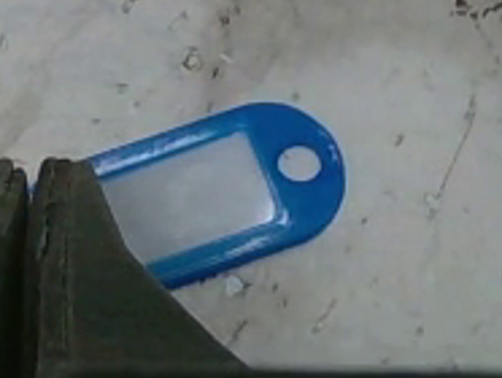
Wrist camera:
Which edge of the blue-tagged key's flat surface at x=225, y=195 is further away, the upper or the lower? the upper edge
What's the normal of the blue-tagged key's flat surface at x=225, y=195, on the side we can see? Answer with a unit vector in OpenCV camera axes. (0.03, -0.37, -0.93)
